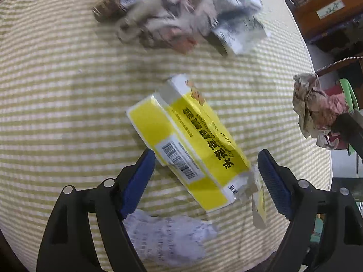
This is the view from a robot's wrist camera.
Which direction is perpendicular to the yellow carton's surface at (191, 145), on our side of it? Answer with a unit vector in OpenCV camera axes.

[-0.06, 0.24, -0.97]

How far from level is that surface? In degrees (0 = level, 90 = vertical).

25 degrees

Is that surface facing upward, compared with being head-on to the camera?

No

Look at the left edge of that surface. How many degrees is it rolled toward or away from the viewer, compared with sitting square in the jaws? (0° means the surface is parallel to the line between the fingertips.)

5 degrees toward

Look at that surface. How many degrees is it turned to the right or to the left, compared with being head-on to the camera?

0 degrees

